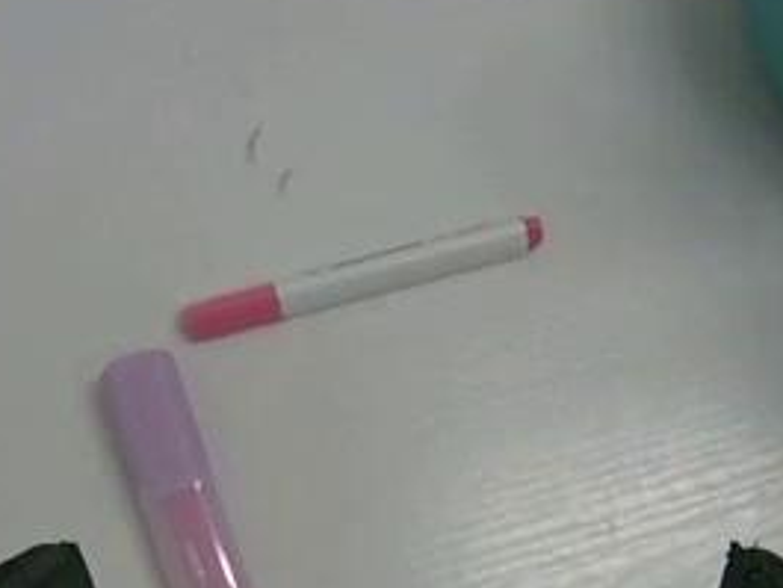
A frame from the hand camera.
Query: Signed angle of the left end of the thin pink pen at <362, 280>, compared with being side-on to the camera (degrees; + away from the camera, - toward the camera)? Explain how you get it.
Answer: Ends: left <179, 331>; right <543, 229>
Axis, right to left (right, down, forward): [-0.95, 0.27, -0.15]
Result: -8
